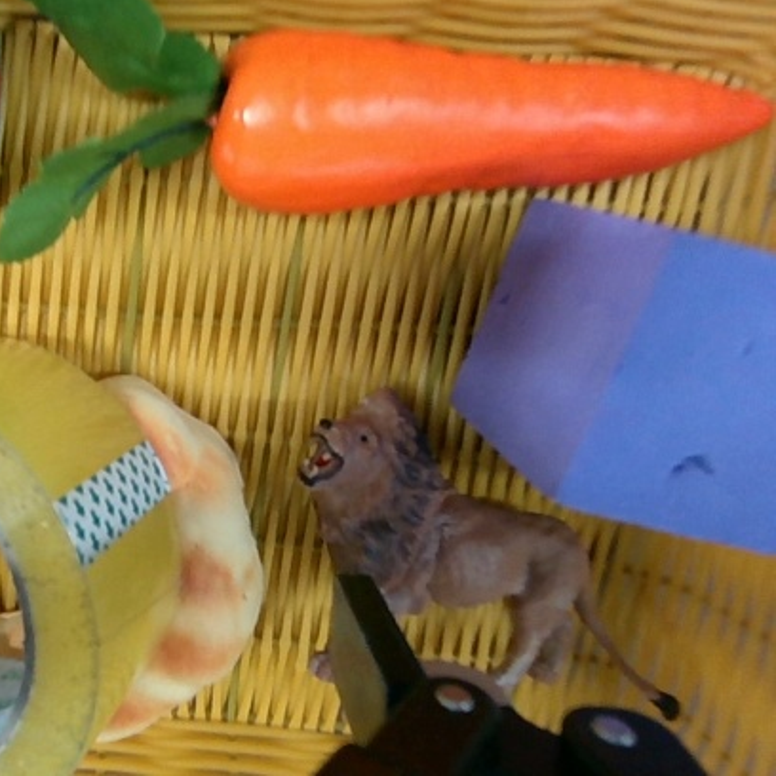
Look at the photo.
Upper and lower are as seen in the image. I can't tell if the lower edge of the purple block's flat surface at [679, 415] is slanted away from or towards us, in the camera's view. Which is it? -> Away
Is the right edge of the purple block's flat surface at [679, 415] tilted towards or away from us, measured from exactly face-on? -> Away
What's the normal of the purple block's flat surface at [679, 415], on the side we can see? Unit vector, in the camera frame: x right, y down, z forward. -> x=0.23, y=0.31, z=-0.92
